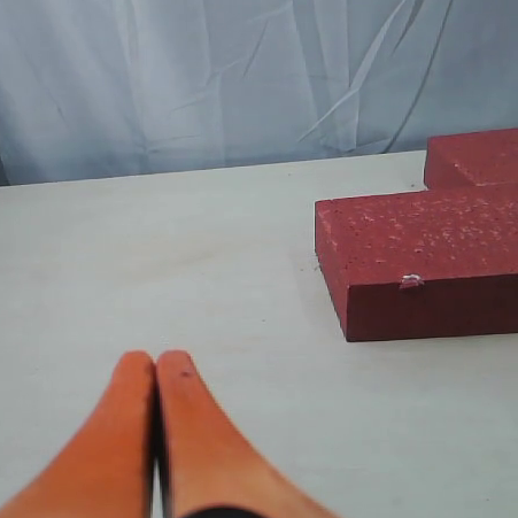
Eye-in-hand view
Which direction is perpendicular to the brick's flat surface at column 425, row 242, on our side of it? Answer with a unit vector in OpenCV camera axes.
[-0.03, -0.83, -0.55]
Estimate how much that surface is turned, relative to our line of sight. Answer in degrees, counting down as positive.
-59
